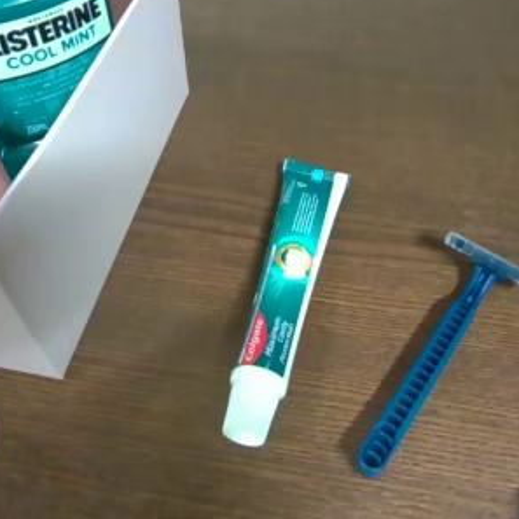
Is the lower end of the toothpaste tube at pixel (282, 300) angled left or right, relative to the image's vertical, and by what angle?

17° left

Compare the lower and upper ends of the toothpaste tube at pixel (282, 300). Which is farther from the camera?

the upper end

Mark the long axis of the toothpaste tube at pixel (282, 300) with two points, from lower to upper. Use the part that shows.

(238, 443) and (322, 167)

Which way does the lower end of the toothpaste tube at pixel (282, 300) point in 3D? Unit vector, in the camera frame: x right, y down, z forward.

x=-0.27, y=0.75, z=-0.60

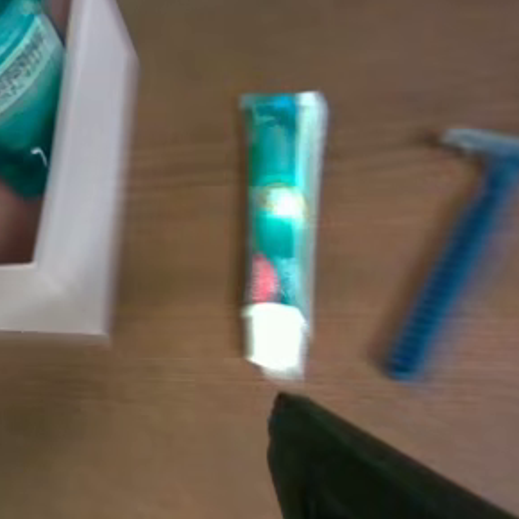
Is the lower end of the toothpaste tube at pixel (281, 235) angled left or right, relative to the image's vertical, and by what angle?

2° left

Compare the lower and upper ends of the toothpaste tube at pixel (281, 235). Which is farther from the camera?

the upper end

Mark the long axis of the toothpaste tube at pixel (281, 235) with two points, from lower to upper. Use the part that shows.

(276, 377) and (285, 93)

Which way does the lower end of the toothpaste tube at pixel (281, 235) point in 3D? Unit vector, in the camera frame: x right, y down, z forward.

x=-0.05, y=0.90, z=-0.42

